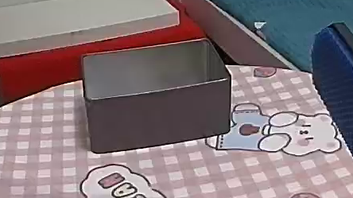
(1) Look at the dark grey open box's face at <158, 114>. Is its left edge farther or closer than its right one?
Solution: closer
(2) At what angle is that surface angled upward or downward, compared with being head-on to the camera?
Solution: 34° downward
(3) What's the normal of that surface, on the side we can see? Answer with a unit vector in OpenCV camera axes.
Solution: (0.22, 0.52, -0.83)
